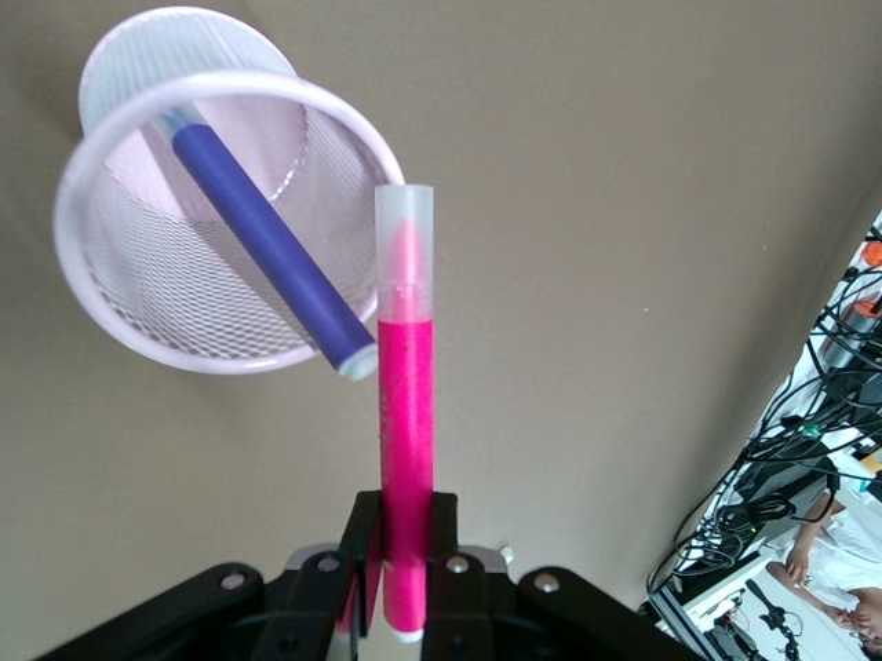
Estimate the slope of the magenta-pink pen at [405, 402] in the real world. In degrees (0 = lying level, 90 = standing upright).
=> 27°.
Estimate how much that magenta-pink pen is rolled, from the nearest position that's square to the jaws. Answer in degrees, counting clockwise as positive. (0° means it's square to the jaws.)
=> 1
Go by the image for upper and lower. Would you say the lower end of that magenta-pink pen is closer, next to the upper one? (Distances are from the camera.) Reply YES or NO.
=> NO
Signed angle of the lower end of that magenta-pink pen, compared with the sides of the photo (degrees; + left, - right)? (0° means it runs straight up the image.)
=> 0
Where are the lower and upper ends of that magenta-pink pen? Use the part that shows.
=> [407, 641] and [404, 185]
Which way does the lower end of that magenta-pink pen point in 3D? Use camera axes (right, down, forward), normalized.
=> x=-0.01, y=0.98, z=0.18
